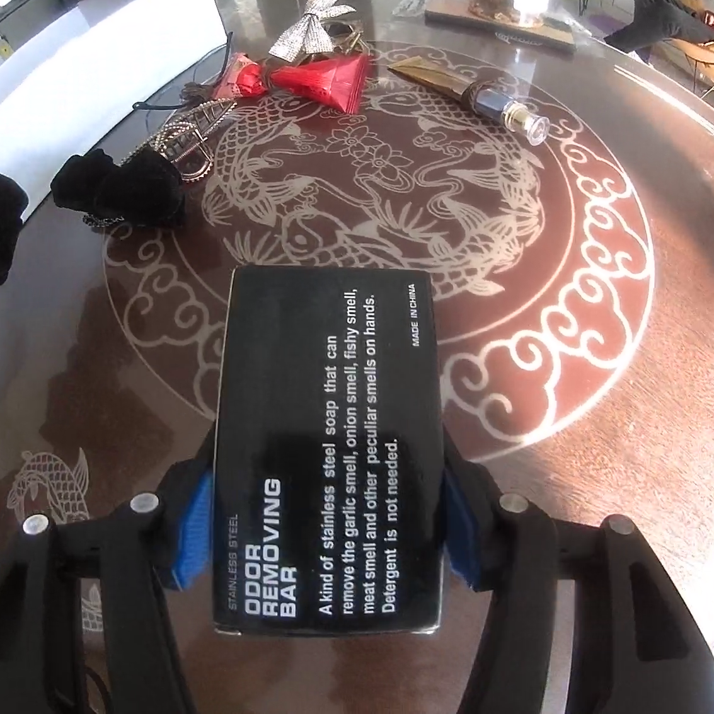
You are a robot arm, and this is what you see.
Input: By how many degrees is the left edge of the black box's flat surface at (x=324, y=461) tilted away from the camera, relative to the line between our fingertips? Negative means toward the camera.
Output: 3
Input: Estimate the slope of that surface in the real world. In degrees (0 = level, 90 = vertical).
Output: 6 degrees
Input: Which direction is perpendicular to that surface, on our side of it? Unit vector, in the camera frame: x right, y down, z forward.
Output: x=0.02, y=-0.34, z=-0.94
